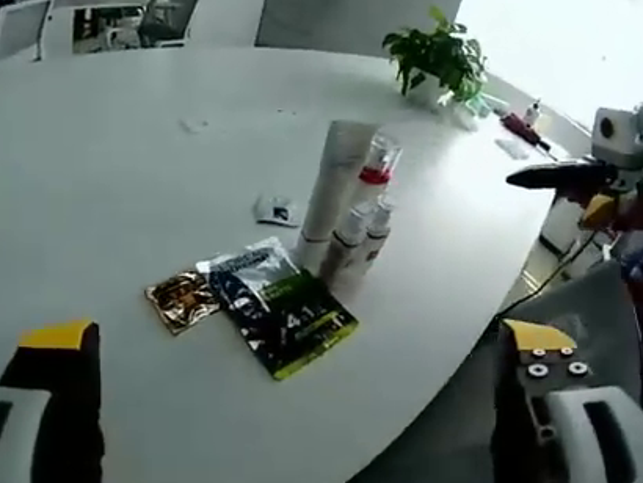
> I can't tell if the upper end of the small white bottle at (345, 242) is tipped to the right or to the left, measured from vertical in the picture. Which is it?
Right.
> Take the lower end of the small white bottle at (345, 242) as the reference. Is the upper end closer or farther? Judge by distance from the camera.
Closer.
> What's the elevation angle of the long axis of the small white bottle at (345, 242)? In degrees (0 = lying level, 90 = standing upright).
85 degrees.
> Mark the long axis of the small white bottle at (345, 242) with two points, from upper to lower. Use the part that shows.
(366, 203) and (323, 281)
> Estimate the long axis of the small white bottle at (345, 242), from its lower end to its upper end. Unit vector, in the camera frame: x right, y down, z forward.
[0.34, -0.71, -0.62]
